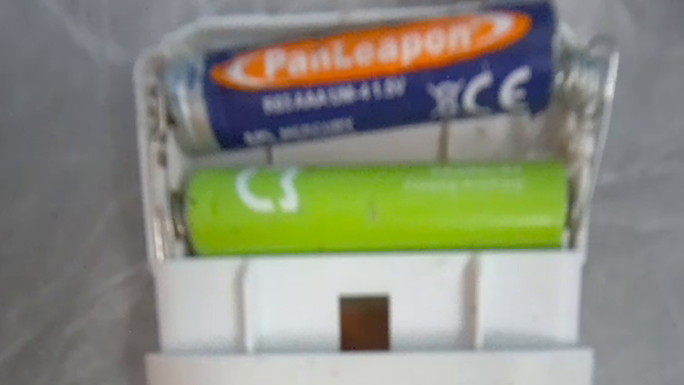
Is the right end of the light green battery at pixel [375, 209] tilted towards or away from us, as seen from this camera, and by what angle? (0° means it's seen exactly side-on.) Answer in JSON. {"direction": "towards", "degrees": 3}
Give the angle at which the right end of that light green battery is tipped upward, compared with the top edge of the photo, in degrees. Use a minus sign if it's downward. 2
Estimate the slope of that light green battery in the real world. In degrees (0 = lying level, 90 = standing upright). 1 degree
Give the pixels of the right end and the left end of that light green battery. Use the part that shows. [568, 203] and [183, 215]
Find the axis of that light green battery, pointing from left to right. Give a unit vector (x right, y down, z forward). (0.99, -0.04, -0.09)
